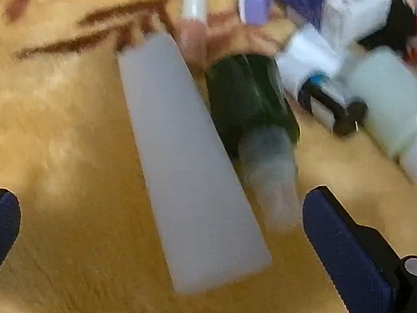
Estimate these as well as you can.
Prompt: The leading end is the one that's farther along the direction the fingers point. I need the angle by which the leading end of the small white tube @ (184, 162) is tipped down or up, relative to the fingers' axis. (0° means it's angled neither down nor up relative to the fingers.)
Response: Up by 33°.

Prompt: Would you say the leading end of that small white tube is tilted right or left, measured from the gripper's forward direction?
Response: Left.

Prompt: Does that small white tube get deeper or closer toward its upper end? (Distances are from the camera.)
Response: Deeper.

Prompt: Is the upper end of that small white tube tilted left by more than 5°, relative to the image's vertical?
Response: Yep.

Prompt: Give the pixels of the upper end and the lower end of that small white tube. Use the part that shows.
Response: (144, 39) and (224, 284)

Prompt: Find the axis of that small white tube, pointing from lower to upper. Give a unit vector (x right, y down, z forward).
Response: (-0.31, -0.82, 0.48)

